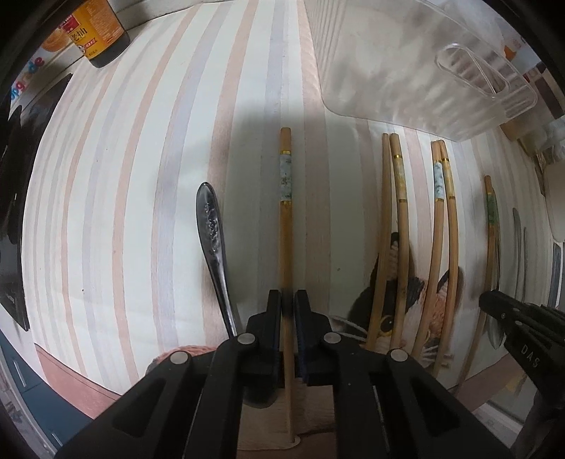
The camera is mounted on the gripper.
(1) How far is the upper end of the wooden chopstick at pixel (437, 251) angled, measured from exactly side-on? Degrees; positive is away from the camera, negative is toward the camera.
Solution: 11
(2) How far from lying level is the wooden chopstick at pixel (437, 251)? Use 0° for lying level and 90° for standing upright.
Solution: 1 deg
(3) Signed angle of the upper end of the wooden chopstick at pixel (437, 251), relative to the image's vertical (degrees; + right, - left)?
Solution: 6
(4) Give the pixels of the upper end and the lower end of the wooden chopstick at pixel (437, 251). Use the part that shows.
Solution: (435, 141) and (413, 358)
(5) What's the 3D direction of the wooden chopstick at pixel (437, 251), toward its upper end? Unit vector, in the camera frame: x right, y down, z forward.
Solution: [0.19, -0.97, 0.14]
